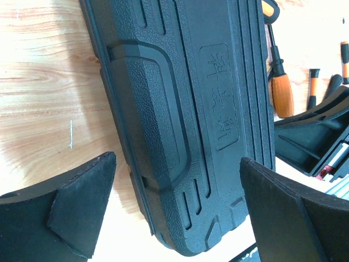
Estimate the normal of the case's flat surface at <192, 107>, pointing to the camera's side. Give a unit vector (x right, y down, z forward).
x=0.57, y=0.11, z=-0.81

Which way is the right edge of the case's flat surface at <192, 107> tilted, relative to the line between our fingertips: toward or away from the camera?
Away from the camera

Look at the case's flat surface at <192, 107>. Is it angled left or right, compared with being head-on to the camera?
Right

